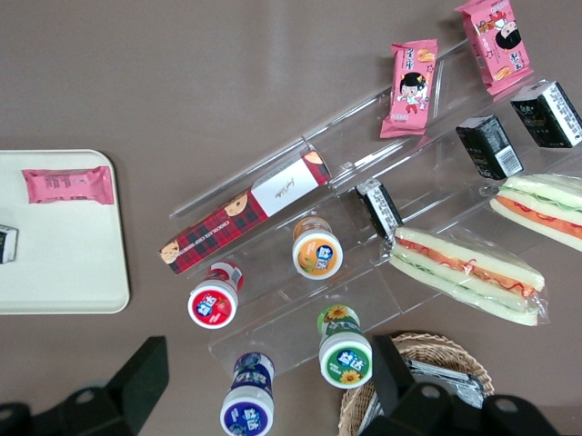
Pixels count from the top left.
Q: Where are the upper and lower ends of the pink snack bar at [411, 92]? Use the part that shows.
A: [415, 40] and [407, 139]
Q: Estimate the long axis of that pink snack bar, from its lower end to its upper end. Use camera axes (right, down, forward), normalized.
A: x=0.01, y=-0.96, z=-0.27
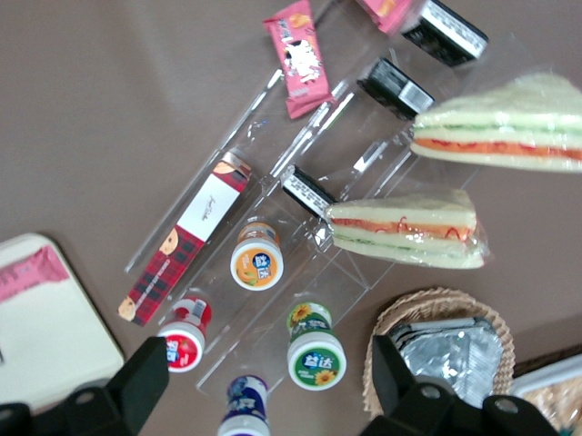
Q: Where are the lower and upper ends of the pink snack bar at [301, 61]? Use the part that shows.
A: [314, 113] and [286, 4]
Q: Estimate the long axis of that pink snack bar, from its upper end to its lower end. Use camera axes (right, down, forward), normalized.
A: x=0.27, y=0.92, z=0.29
